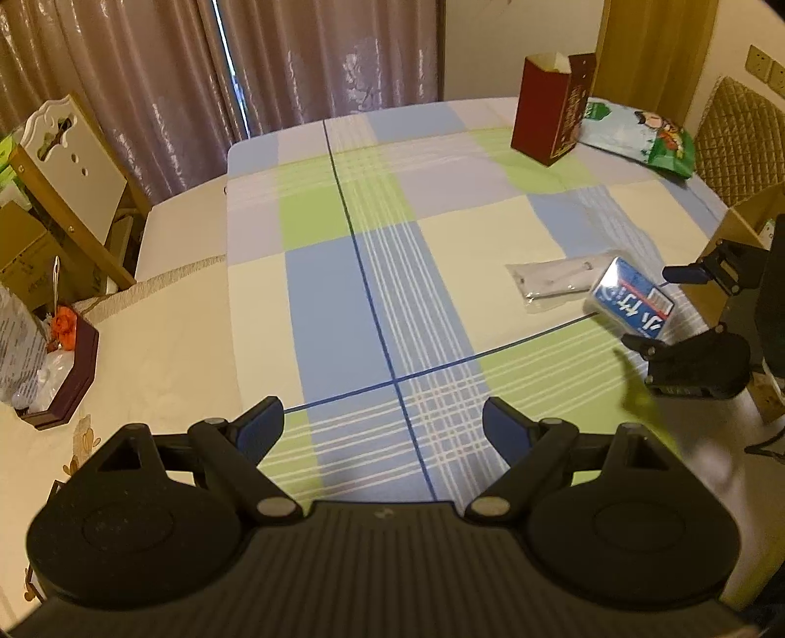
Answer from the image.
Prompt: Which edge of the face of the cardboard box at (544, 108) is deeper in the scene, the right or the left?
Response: left

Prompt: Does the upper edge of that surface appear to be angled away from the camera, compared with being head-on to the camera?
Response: no

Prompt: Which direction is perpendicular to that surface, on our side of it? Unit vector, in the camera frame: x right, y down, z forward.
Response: (-0.70, 0.61, -0.38)

